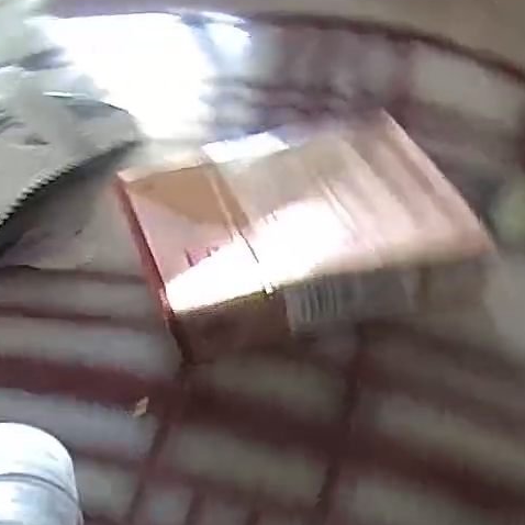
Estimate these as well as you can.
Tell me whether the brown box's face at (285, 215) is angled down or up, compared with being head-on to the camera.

Up

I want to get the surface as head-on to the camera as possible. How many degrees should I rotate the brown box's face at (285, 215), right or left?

Turn it 3° right

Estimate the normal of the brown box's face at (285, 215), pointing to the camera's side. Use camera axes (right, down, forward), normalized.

(-0.06, -0.66, -0.75)

